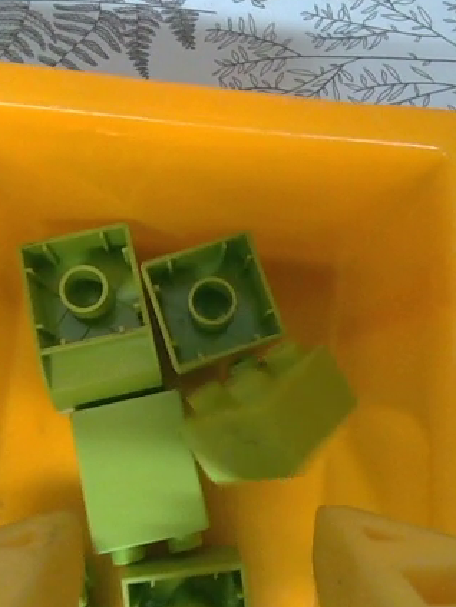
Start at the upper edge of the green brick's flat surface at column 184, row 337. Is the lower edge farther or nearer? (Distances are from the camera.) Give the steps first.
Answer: Normal (right, down, forward): (0.10, -0.27, -0.96)
Result: nearer
